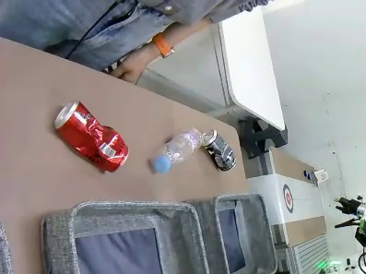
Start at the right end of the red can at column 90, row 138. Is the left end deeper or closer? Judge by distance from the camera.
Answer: closer
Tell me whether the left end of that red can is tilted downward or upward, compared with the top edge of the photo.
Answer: up
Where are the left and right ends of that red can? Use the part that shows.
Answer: column 58, row 113 and column 123, row 164
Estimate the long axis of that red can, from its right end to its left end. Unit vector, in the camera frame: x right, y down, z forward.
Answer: [-0.58, -0.58, -0.57]
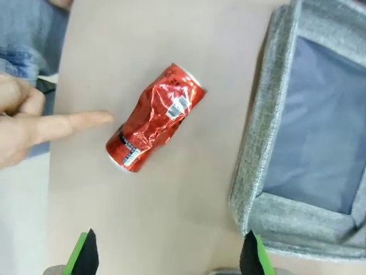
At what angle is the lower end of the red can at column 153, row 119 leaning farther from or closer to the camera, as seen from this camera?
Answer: 7 degrees farther
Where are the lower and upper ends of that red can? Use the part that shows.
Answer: column 118, row 164 and column 189, row 74
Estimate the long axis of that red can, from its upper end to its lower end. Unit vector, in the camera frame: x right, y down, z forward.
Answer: [-0.63, 0.77, 0.09]
